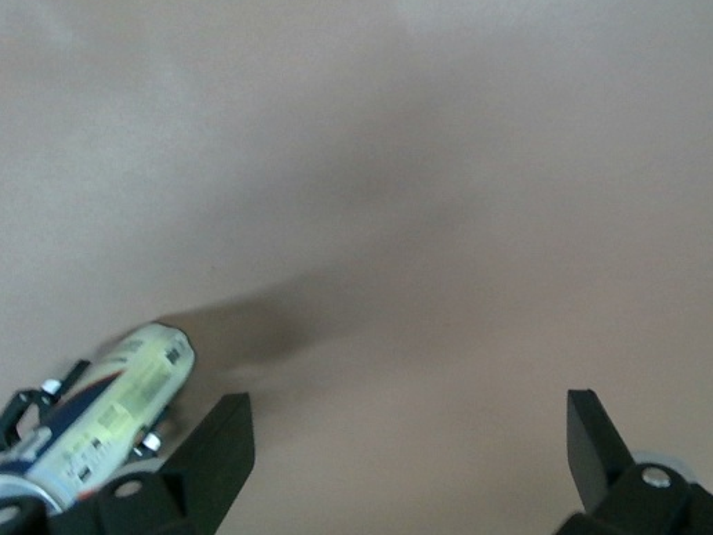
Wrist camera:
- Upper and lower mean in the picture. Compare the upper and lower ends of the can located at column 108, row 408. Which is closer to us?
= The lower end
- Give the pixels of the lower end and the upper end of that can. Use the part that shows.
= column 20, row 509 and column 177, row 329
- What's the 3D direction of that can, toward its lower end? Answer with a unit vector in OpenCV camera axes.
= x=-0.11, y=0.39, z=-0.91
